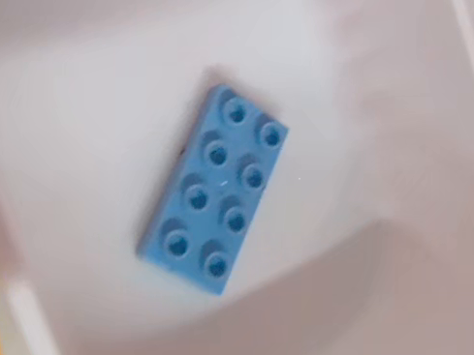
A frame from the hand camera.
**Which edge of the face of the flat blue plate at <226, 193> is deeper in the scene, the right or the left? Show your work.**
Normal (right, down, forward): (0.46, -0.06, -0.89)
Result: Right.

